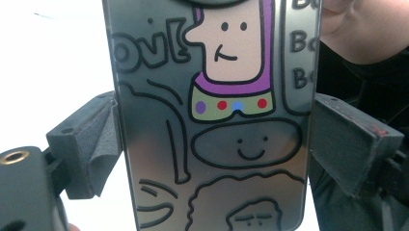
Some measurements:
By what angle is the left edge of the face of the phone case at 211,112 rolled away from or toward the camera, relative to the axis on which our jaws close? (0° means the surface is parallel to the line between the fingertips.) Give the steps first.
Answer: Normal (right, down, forward): x=0.09, y=0.24, z=-0.97
Line between the fingertips: x=1.00, y=0.00, z=0.00
Result: 5° toward
